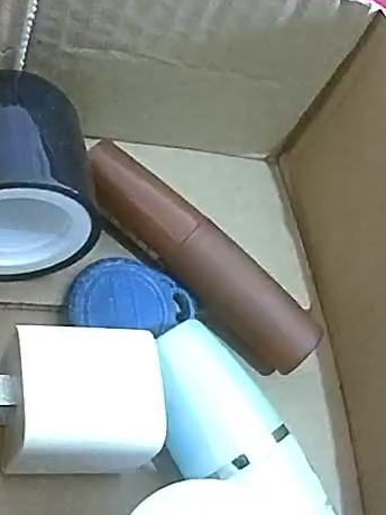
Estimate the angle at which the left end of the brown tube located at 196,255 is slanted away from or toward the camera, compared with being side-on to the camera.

Away by 3 degrees.

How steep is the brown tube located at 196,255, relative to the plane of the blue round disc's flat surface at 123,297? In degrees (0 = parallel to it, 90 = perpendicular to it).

7 degrees.

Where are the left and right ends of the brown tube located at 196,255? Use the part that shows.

84,152 and 301,364

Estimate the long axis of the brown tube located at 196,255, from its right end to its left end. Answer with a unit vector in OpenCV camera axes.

(-0.72, -0.69, 0.06)

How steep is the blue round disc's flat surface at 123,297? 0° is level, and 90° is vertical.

10 degrees.

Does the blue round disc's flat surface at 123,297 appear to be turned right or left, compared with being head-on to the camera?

Right.

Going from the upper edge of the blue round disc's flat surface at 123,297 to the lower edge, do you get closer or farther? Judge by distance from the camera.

Closer.

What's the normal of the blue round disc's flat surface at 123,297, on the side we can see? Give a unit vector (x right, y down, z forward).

(0.23, -0.50, -0.84)

